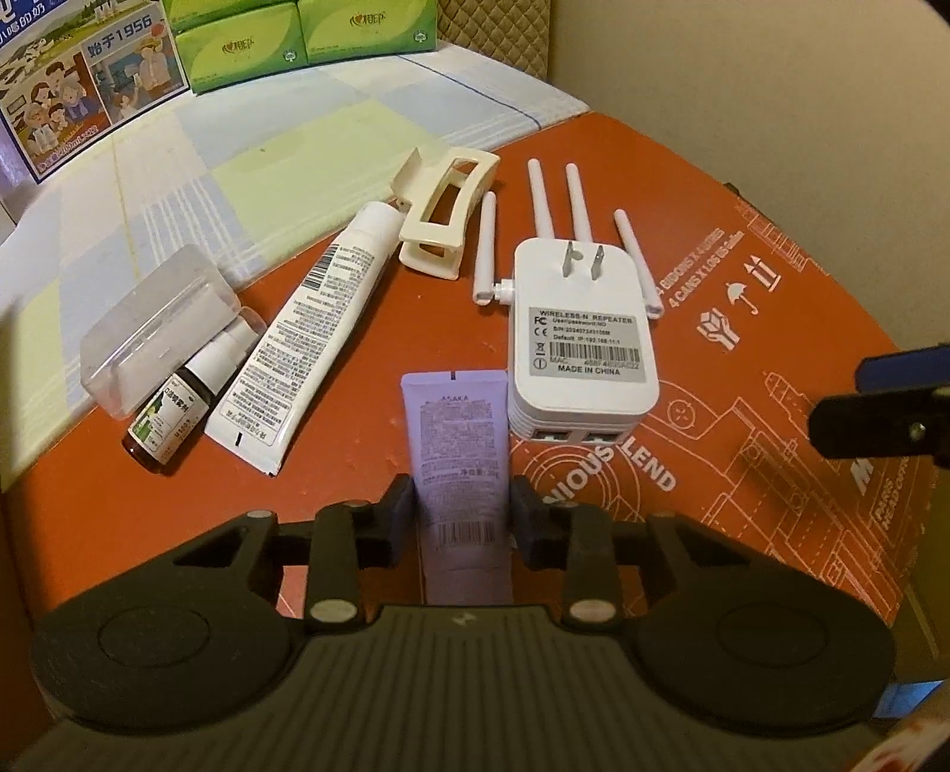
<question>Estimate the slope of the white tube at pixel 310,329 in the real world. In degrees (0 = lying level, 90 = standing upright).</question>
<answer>11 deg.</answer>
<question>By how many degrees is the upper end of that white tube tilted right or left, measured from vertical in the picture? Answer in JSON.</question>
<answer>{"direction": "right", "degrees": 32}</answer>
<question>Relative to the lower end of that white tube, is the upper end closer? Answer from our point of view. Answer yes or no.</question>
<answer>No.</answer>
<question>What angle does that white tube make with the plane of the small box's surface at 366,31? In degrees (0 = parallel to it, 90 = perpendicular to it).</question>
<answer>52 deg.</answer>
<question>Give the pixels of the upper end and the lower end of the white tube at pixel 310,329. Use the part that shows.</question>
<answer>393,208 and 237,457</answer>
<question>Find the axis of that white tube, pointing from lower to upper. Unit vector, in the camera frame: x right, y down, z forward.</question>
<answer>(0.45, -0.86, 0.24)</answer>
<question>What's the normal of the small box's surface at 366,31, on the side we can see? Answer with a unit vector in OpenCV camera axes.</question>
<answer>(0.18, 0.89, -0.42)</answer>
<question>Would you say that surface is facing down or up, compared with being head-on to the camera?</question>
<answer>Down.</answer>
